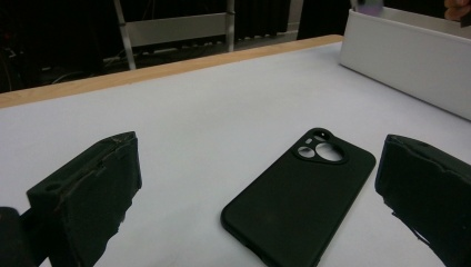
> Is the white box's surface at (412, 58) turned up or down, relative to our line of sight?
down
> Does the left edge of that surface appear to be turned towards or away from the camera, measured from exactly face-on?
away
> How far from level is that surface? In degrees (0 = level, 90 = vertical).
87 deg
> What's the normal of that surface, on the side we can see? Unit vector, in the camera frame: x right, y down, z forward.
[-0.84, 0.35, -0.41]
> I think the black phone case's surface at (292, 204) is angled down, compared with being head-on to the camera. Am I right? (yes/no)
no
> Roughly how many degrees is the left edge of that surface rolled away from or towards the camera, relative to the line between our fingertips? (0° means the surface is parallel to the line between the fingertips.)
2 deg towards
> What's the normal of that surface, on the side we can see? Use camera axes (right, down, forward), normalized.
[0.04, -0.78, -0.62]
